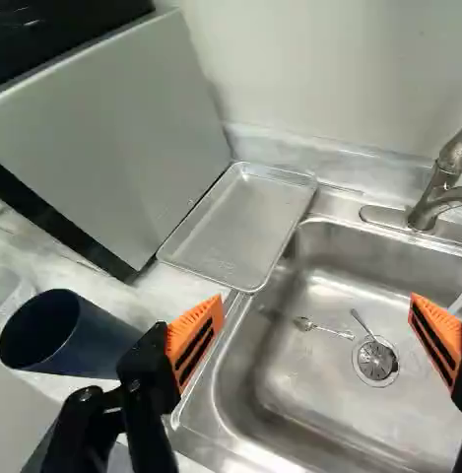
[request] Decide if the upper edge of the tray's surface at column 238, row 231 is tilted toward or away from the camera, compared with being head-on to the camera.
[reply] away
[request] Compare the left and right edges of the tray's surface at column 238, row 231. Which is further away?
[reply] left
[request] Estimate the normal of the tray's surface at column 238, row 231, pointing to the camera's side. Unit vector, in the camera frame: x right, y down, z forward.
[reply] (-0.28, -0.59, -0.76)
